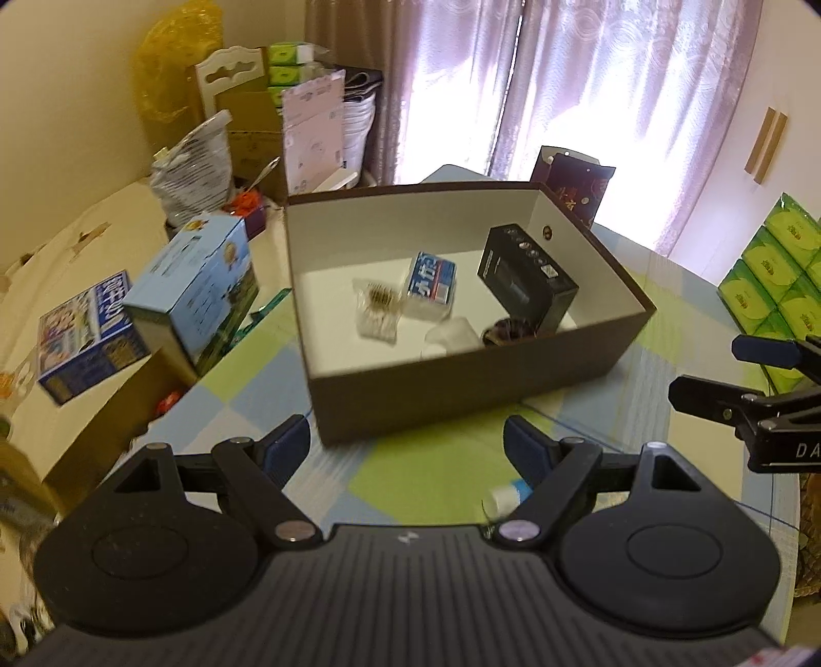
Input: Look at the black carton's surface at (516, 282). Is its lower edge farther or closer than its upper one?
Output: Farther
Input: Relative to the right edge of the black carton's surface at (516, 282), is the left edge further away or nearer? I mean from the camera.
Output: Further away
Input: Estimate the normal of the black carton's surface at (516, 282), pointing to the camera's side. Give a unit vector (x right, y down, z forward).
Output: [-0.89, 0.24, -0.37]
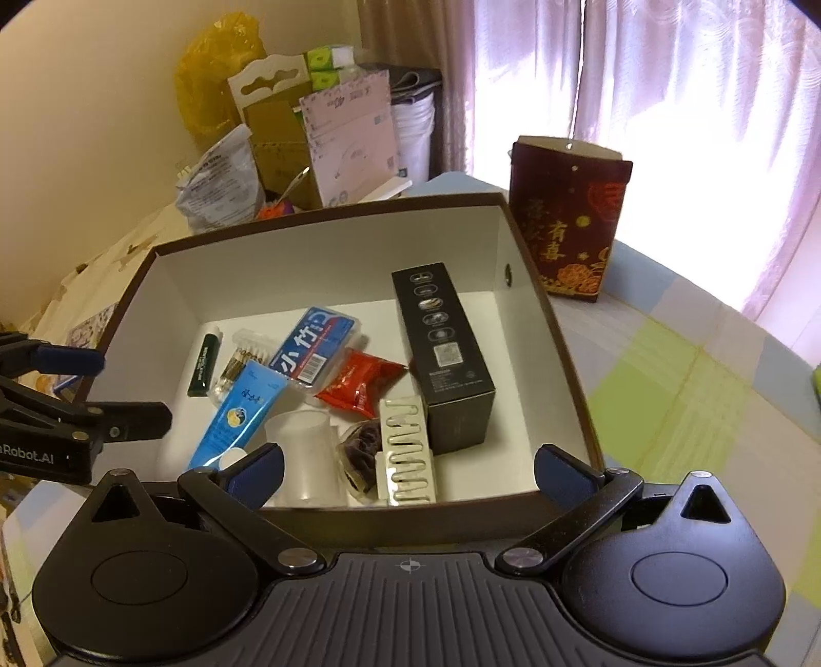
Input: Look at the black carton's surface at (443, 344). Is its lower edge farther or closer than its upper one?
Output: Closer
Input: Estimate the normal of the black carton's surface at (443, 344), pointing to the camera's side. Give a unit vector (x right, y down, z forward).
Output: [-0.11, -0.63, -0.77]
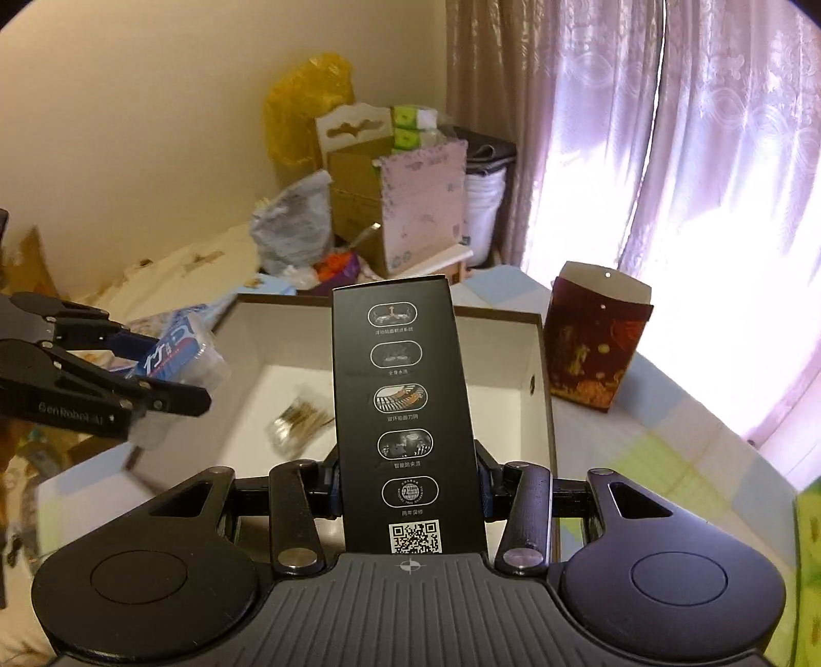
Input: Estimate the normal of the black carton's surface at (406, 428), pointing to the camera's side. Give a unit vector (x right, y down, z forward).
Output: [-0.01, -0.42, -0.91]
